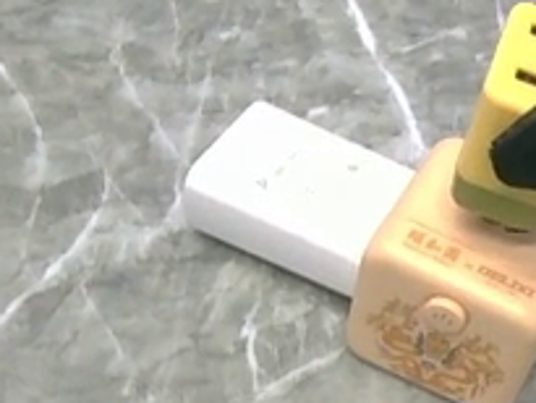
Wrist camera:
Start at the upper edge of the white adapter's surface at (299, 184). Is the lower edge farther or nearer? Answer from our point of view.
nearer
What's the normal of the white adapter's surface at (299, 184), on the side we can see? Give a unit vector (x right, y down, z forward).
x=0.03, y=-0.62, z=-0.78
